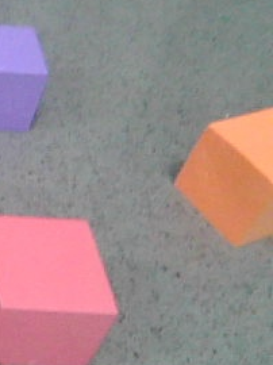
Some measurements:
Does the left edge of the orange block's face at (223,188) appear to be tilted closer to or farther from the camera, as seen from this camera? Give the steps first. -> Normal (right, down, forward): (-0.75, 0.26, -0.60)
Result: Farther from the camera
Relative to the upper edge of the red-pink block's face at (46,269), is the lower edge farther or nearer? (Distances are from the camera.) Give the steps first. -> Normal (right, down, forward): (0.32, -0.68, -0.66)
Result: Nearer
